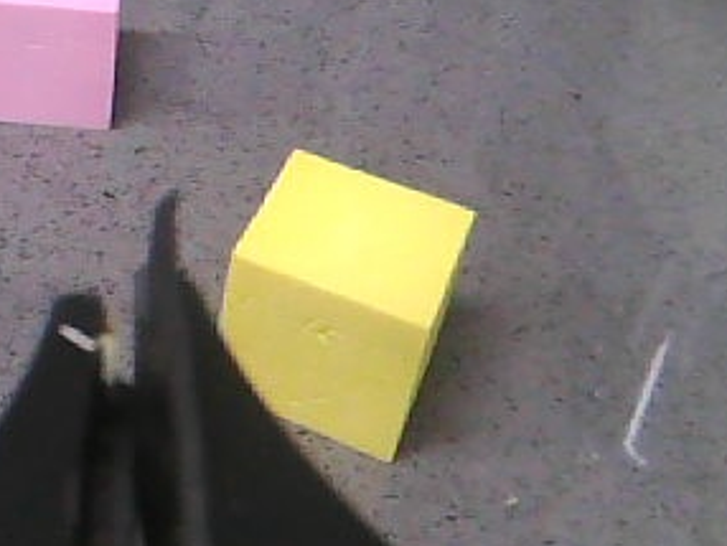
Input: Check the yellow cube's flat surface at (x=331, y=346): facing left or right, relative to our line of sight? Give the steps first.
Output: Normal (right, down, forward): x=-0.28, y=0.61, z=-0.74
Result: Left.
